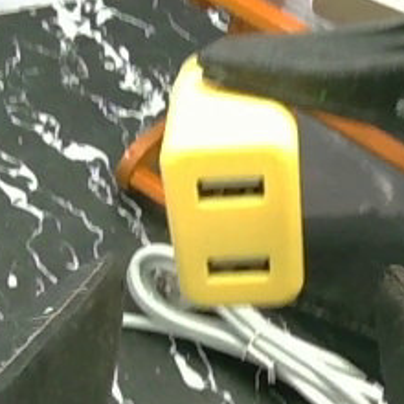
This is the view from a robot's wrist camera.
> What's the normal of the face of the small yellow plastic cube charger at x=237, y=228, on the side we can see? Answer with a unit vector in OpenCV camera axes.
[-0.11, 0.50, -0.86]
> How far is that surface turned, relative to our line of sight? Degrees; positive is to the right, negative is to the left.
-5
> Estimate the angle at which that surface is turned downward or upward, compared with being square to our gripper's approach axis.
Upward by 20 degrees.
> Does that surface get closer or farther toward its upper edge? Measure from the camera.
Closer.
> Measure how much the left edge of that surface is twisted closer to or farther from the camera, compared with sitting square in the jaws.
Farther from the camera by 2 degrees.
